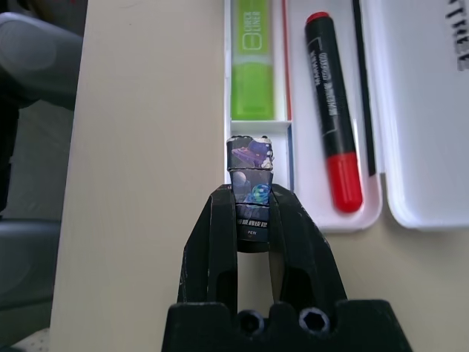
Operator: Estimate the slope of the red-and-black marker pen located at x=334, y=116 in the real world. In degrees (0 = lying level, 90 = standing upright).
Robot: 3°
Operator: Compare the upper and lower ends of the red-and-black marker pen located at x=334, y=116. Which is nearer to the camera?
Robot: lower
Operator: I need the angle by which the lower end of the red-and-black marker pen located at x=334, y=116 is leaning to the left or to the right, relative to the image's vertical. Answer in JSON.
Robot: {"direction": "right", "degrees": 9}
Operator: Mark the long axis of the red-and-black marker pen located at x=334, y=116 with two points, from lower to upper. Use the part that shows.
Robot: x=349, y=212 and x=317, y=12
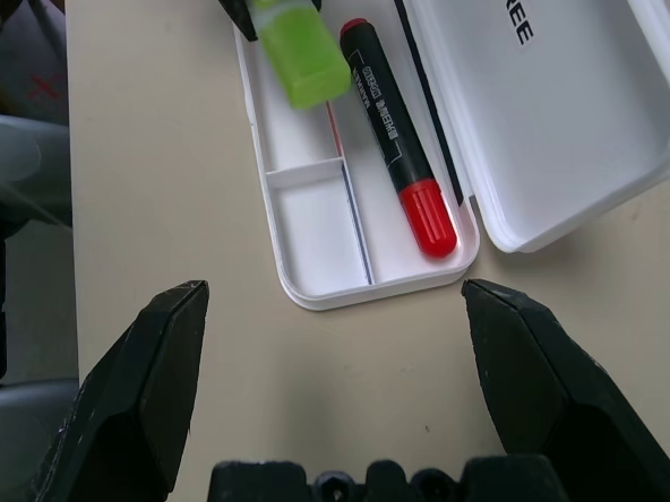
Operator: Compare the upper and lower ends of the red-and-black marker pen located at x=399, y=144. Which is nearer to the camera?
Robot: lower
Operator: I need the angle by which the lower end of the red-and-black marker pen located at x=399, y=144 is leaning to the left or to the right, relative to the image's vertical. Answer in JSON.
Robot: {"direction": "right", "degrees": 22}
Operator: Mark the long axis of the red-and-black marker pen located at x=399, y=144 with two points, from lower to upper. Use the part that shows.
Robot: x=444, y=256 and x=349, y=21
